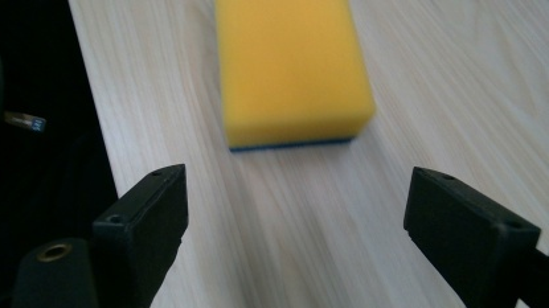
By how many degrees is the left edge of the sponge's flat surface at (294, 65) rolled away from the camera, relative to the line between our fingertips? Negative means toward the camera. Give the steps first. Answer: Normal (right, down, forward): x=0.06, y=-0.30, z=-0.95
Line between the fingertips: x=1.00, y=0.01, z=0.03
Result: -2
